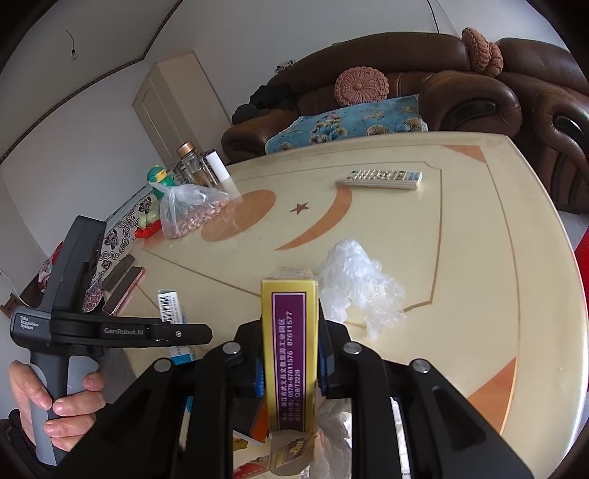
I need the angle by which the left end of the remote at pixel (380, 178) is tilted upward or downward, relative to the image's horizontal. Up by 1°.
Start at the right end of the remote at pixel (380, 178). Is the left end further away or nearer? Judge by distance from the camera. Further away.
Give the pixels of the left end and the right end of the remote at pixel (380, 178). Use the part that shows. (339, 178) and (422, 180)
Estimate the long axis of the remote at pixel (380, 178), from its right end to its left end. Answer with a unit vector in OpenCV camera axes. [-0.74, -0.13, 0.66]
